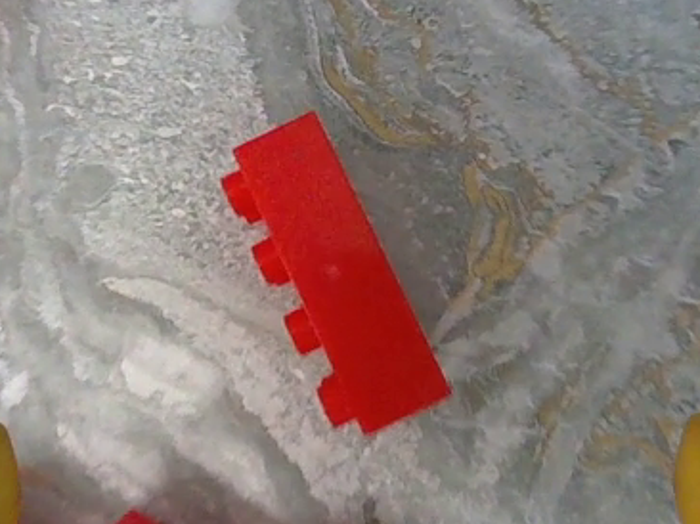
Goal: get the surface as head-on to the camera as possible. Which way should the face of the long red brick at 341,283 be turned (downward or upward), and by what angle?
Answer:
0 degrees
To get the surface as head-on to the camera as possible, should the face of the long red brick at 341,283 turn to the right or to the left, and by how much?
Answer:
Turn it 1 degree to the right
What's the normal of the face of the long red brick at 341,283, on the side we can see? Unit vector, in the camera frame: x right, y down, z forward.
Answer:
[0.00, -0.03, -1.00]
